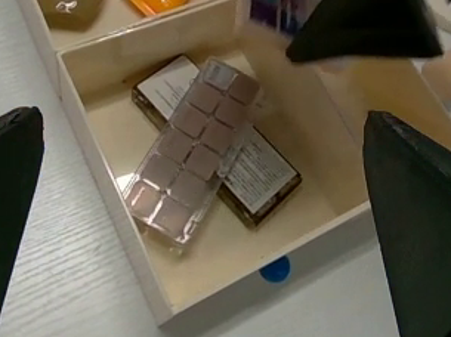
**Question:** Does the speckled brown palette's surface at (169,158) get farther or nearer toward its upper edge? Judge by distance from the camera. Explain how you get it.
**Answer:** Normal (right, down, forward): x=0.21, y=-0.29, z=-0.93
Result: farther

